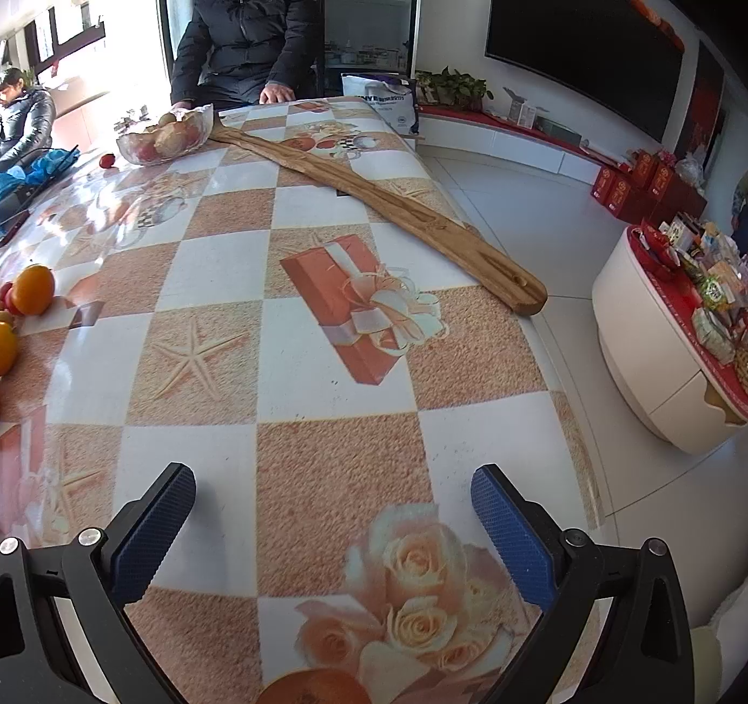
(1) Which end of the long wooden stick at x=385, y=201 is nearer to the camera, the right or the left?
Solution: Right.
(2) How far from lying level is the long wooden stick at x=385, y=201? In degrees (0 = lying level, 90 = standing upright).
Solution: 2°.
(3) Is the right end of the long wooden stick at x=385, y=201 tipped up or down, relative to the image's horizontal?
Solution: Down.
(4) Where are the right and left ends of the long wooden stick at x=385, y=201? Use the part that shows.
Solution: x=542, y=306 and x=210, y=130
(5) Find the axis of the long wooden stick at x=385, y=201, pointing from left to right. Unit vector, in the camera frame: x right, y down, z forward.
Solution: [0.66, 0.63, -0.41]
